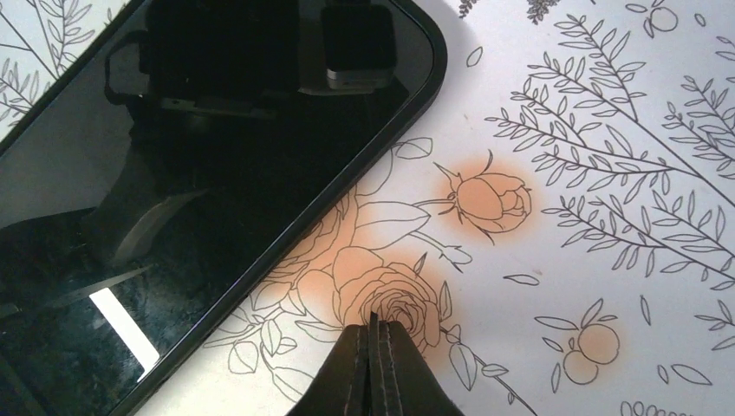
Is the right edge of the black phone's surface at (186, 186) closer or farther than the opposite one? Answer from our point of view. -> Closer.
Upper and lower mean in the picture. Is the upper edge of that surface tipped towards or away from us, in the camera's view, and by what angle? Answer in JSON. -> {"direction": "away", "degrees": 6}
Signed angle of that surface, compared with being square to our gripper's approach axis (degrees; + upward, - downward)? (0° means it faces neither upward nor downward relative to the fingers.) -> 27
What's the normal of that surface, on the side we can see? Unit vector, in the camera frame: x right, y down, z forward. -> (-0.08, -0.04, -1.00)
